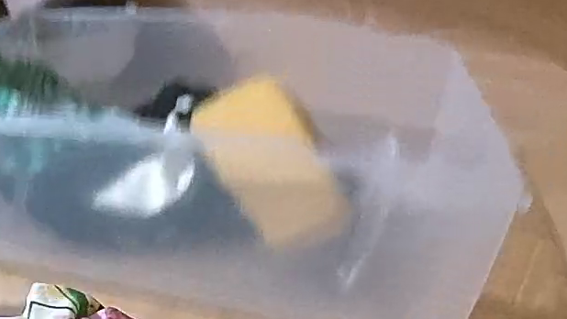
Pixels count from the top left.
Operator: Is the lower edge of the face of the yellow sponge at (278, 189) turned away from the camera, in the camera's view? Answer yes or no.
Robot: yes
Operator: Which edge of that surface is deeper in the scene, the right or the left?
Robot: the left edge
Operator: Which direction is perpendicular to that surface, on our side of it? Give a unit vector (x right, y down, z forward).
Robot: [-0.13, 0.52, -0.84]
